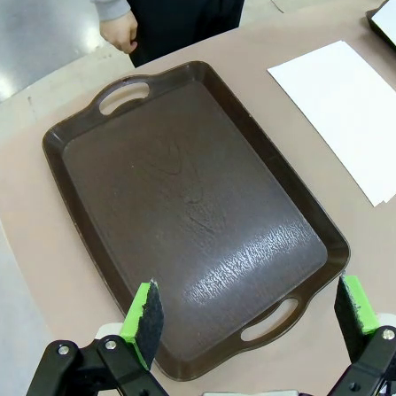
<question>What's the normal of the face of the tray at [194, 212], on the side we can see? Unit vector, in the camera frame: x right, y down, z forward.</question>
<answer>[0.02, -0.34, -0.94]</answer>
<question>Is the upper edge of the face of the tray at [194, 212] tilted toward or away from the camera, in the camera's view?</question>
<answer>away from the camera</answer>
